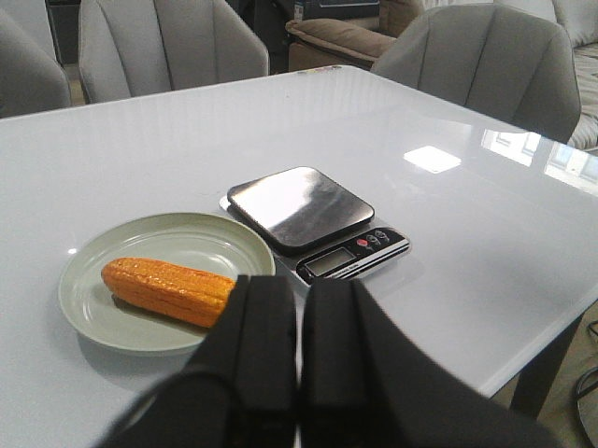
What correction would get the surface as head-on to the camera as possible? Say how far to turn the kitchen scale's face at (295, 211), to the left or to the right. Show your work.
Normal (right, down, forward): (0.07, -0.81, -0.58)
Result: Turn it left by 6°
